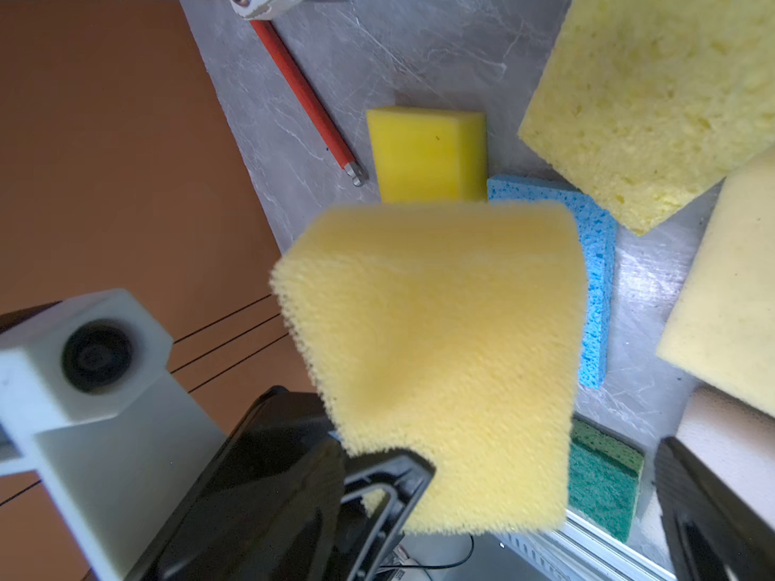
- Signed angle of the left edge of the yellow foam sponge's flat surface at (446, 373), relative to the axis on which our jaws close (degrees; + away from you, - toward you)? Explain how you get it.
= Normal (right, down, forward): [-0.28, 0.59, -0.75]
Line between the fingertips: [0.96, 0.01, -0.28]
Result: 3
